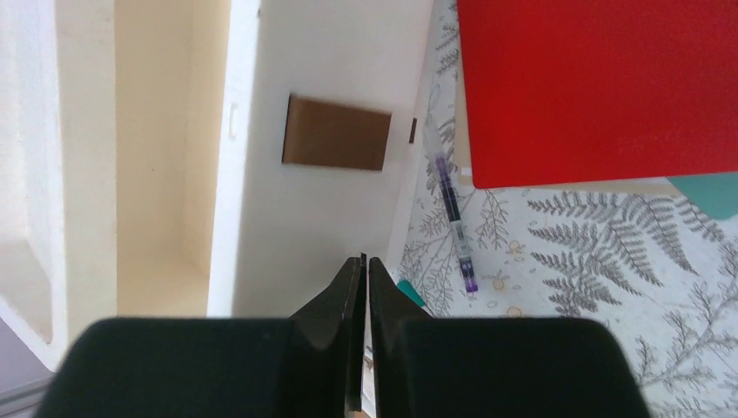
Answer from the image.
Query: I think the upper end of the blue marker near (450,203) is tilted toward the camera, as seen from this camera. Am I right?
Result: Nope.
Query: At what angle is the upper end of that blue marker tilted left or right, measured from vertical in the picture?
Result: 15° left.
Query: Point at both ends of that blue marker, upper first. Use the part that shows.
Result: (426,115) and (474,291)
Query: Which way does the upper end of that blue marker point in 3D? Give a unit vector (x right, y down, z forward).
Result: x=-0.22, y=-0.96, z=0.17
